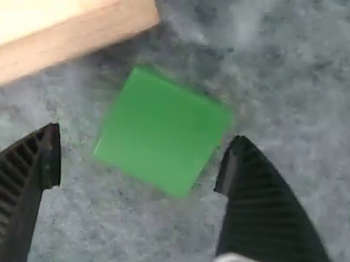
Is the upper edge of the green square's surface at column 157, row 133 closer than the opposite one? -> Yep.
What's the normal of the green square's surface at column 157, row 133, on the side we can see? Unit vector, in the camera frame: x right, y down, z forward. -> x=0.13, y=0.40, z=-0.91
